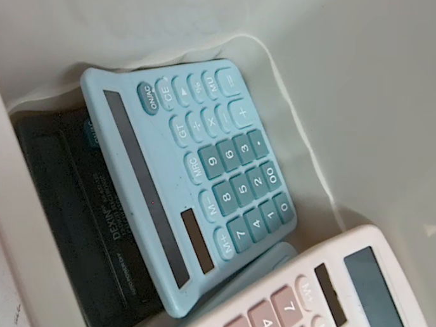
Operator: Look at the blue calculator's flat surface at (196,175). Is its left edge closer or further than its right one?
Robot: closer
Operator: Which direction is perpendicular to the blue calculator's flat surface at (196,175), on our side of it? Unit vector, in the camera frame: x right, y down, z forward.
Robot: (0.72, -0.28, -0.64)
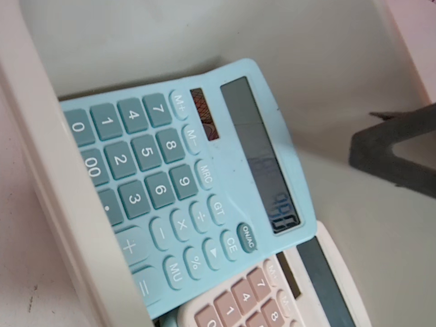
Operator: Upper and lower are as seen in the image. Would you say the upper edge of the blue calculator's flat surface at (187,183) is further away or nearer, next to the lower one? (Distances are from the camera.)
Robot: further away
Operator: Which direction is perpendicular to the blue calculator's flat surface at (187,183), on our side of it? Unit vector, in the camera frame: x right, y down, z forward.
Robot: (0.57, -0.33, -0.75)
